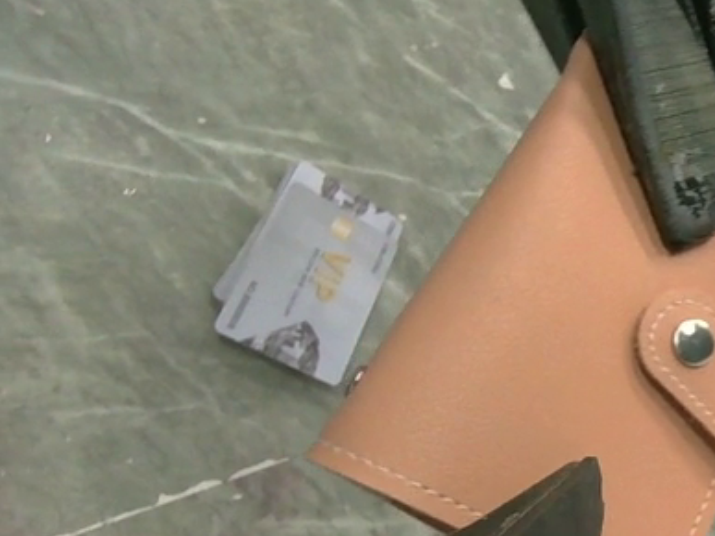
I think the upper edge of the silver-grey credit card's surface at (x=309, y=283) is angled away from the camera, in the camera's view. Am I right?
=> yep
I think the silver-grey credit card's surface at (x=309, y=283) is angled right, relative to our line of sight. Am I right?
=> yep
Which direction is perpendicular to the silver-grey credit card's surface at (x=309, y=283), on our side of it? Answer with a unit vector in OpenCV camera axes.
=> x=0.45, y=-0.35, z=-0.82
